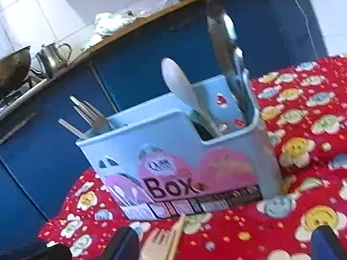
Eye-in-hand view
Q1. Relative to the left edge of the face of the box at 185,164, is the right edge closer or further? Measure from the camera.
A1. Closer

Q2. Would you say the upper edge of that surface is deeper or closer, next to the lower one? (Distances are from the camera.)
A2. Closer

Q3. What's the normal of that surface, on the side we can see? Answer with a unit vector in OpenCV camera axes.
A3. [-0.30, 0.47, -0.83]

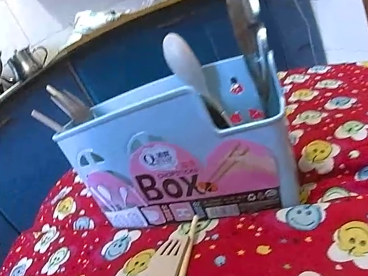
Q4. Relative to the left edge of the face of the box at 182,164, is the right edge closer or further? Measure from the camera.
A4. Closer

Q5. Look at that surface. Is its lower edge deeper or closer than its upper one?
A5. Deeper

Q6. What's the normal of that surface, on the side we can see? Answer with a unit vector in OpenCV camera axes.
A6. [-0.25, 0.46, -0.85]

